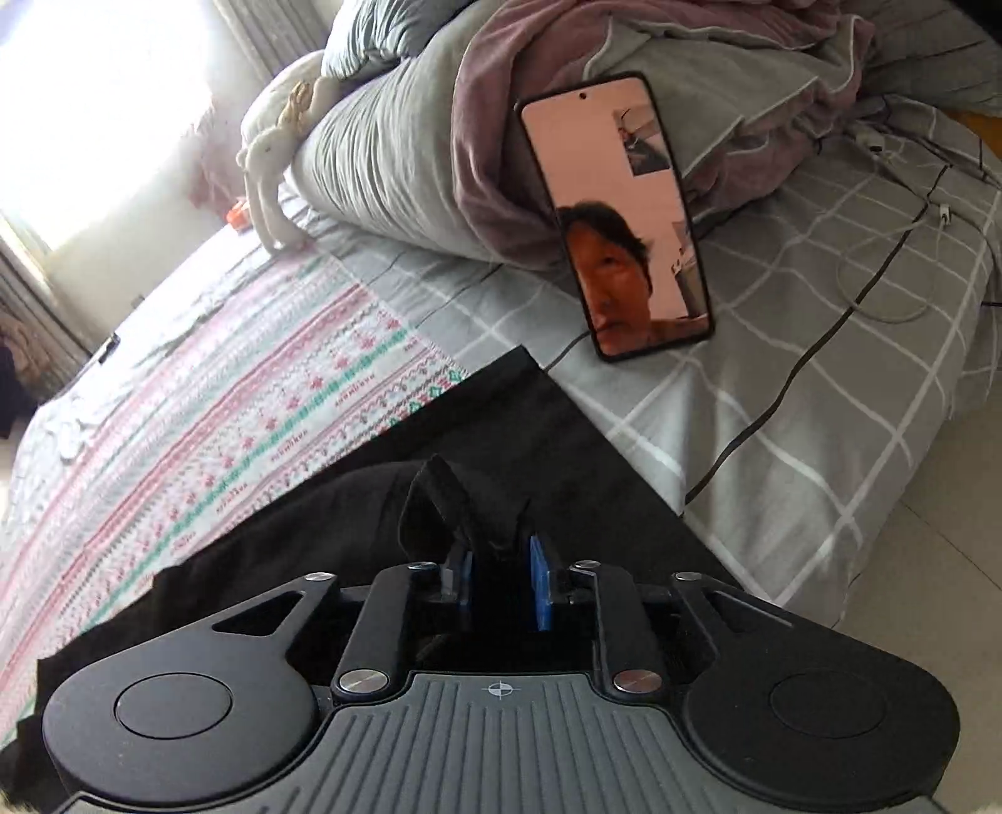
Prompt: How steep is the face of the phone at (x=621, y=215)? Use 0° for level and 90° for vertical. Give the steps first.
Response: Normal (right, down, forward): [-0.13, 0.48, -0.87]
Up: [-0.36, -0.62, -0.70]
Result: 69°

